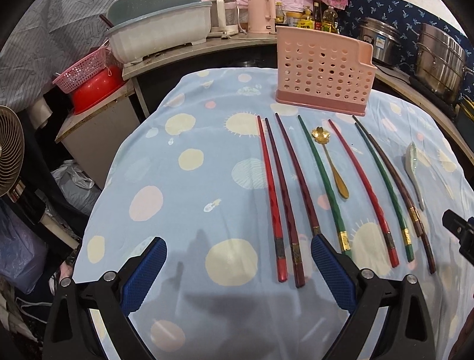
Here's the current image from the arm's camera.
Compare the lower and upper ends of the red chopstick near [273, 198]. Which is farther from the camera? Upper
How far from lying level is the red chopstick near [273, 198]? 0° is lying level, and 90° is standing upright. 1 deg
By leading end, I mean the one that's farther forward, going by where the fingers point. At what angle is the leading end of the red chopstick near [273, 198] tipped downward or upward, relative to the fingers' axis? Up by 37 deg
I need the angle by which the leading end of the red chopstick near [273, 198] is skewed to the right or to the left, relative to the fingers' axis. Left by 1 deg
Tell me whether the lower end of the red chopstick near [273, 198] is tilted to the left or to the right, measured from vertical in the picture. Right
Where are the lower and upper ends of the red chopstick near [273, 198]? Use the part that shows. [283, 282] and [258, 115]
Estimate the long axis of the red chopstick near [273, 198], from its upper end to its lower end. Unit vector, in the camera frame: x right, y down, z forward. x=0.02, y=0.78, z=-0.63
